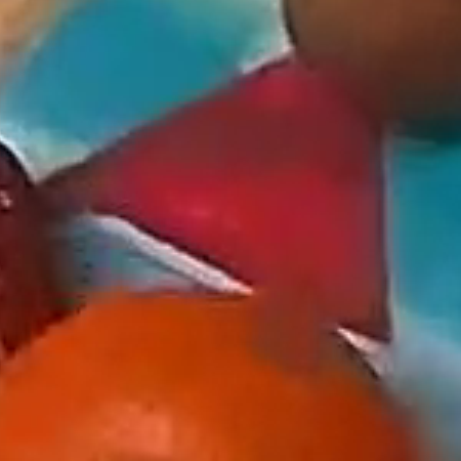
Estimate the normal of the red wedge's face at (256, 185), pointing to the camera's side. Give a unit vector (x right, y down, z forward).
[-0.14, -0.50, -0.86]
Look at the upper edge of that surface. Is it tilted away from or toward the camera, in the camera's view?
Away from the camera
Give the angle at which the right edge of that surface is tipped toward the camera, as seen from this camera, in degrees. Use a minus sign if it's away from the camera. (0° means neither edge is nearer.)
9
